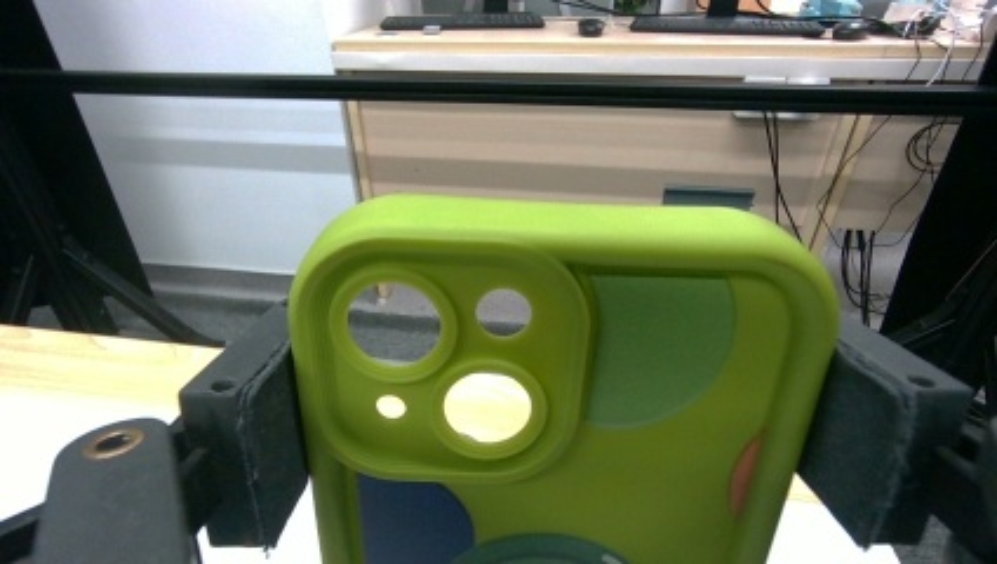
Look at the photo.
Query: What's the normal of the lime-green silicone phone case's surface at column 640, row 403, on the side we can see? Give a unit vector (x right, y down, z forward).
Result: (0.00, 0.37, -0.93)
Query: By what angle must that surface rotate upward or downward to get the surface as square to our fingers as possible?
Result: turn it upward by 4°
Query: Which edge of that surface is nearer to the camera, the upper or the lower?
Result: the upper edge
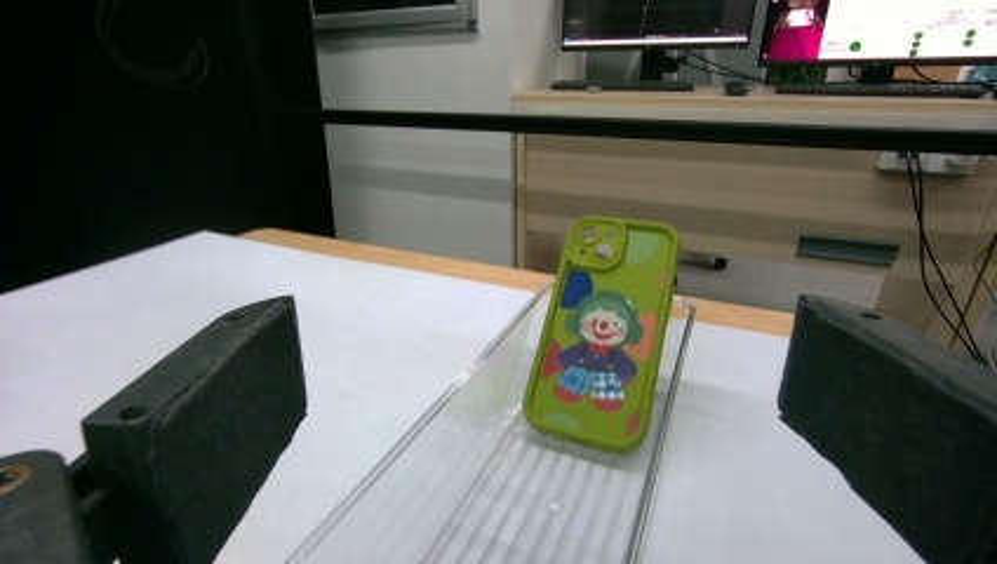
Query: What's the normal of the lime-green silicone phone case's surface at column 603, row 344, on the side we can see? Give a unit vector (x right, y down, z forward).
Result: (-0.31, -0.42, -0.85)
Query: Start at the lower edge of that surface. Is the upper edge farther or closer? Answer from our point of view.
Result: farther
